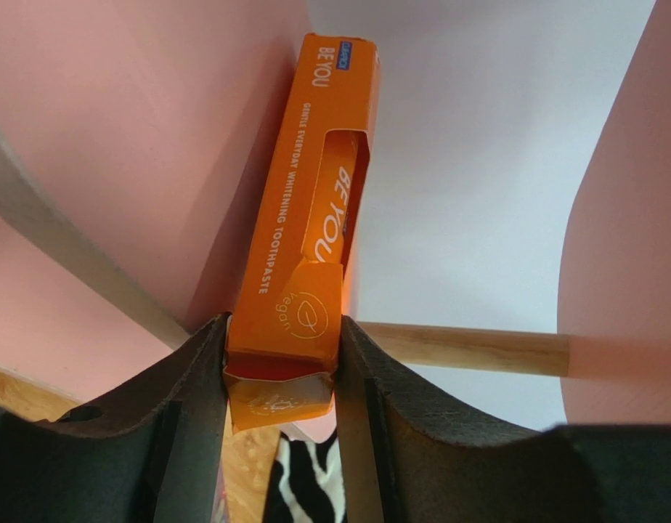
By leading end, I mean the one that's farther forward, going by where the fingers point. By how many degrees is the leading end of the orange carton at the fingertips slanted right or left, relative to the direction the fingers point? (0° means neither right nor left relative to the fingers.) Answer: 11° right.
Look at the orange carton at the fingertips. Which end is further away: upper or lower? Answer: The upper end.
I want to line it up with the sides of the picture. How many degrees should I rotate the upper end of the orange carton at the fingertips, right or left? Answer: Turn it 12° left.
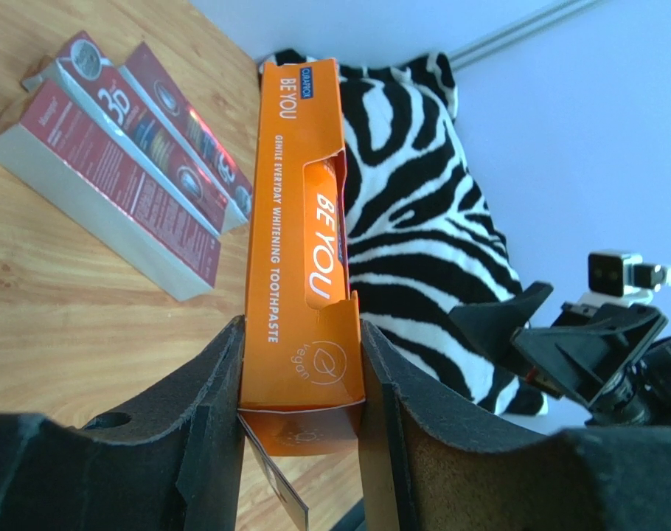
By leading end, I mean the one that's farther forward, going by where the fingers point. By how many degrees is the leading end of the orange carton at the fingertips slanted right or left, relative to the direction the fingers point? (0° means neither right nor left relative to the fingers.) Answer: 1° left.
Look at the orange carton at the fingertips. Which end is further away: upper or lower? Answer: The upper end.
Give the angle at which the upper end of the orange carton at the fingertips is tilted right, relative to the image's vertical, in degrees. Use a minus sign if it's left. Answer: 0
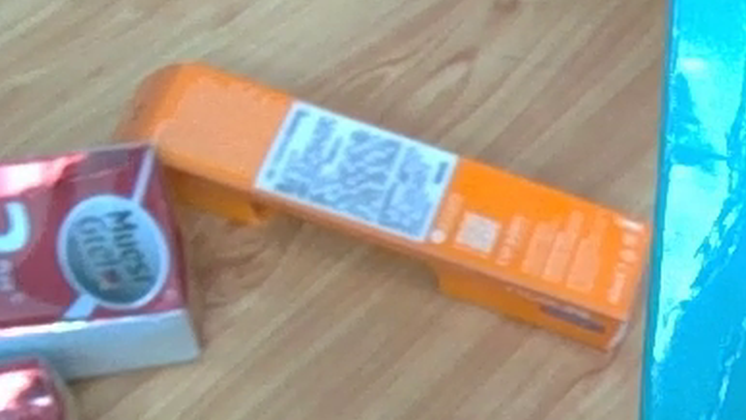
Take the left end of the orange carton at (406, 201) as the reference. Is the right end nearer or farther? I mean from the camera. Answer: Nearer.
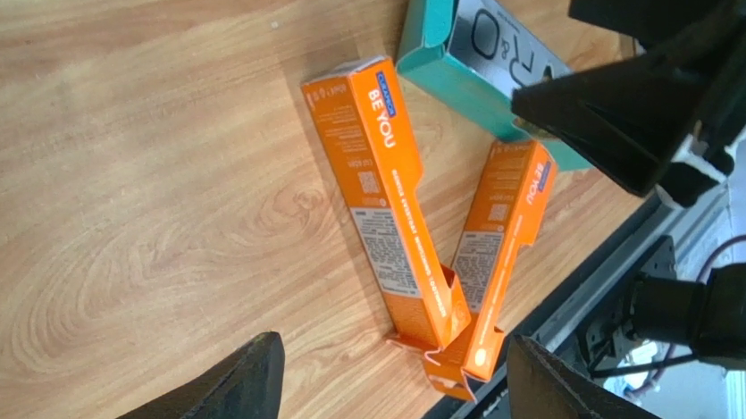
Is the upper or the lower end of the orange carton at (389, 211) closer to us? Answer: The upper end.
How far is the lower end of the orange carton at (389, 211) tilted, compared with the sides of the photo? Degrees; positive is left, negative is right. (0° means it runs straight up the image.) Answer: -20
